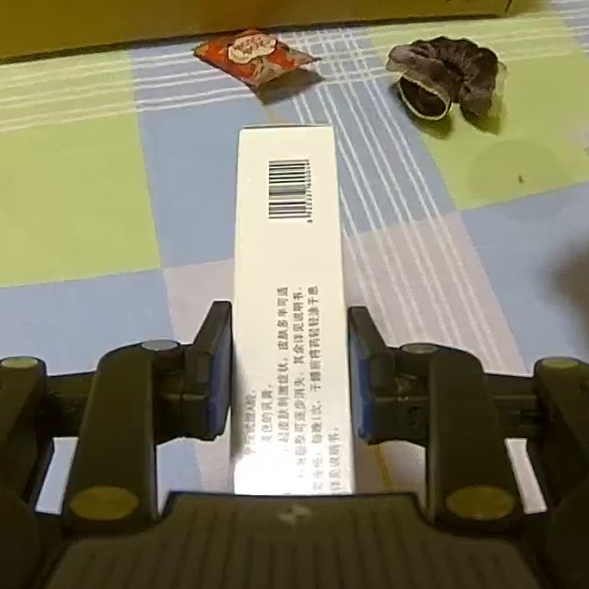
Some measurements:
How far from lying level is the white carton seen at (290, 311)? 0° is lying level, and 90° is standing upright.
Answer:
3°
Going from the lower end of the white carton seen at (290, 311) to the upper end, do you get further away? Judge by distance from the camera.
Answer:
yes
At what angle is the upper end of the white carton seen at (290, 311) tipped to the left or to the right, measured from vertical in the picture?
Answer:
to the left by 1°
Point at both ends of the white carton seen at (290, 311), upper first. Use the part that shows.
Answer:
(288, 126) and (292, 494)
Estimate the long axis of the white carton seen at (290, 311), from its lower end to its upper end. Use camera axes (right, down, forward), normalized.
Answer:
x=-0.01, y=-0.93, z=0.37
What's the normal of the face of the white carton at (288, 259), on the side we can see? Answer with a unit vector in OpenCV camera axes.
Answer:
x=-0.06, y=-0.39, z=-0.92
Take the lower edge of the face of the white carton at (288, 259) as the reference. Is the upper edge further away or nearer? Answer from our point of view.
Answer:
further away
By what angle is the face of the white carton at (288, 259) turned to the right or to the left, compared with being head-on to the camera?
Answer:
to the left by 4°
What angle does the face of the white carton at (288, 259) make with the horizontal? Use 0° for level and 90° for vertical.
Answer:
8°
